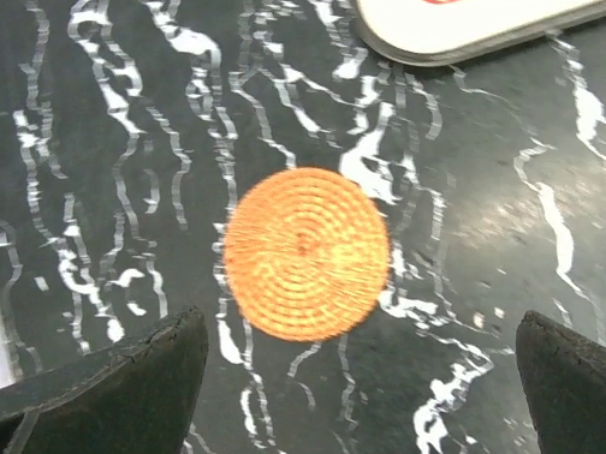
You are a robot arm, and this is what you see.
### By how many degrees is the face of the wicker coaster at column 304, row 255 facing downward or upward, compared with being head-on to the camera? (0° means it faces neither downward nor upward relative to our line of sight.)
Up by 6 deg

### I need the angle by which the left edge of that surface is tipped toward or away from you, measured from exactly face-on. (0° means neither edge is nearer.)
Away by 17 deg

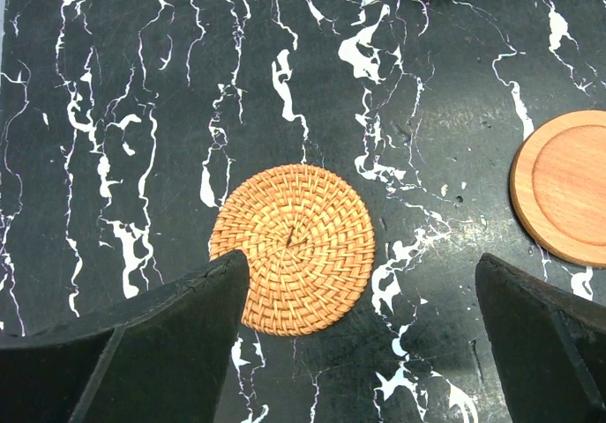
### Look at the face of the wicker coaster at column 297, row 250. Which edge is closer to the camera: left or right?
Right

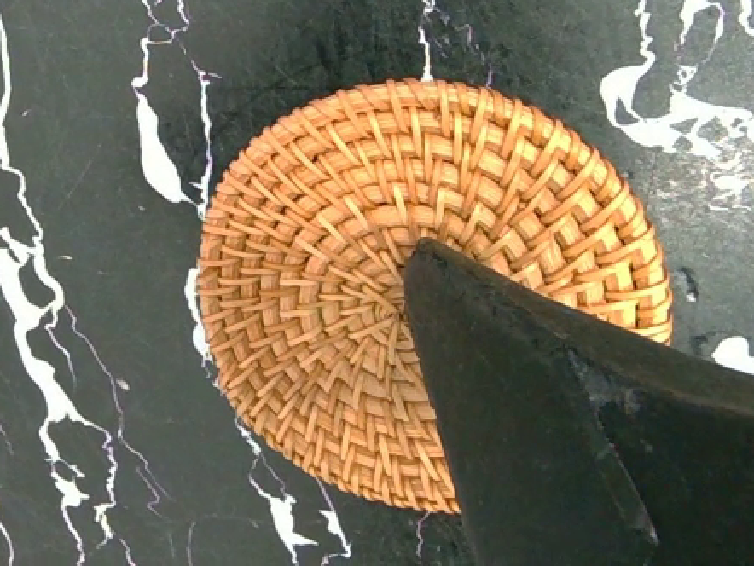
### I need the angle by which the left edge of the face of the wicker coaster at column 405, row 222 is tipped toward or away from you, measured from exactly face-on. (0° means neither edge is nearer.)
Away by 5 deg

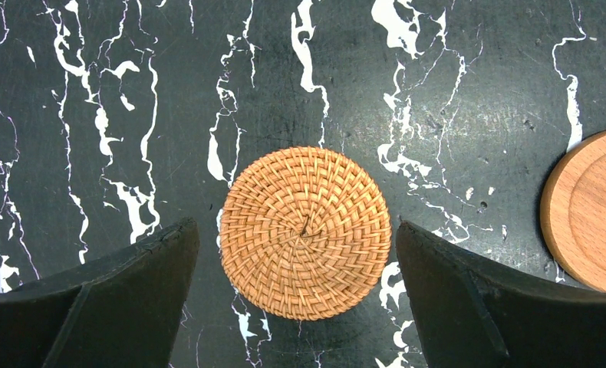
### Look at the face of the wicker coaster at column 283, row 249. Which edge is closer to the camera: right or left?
Right

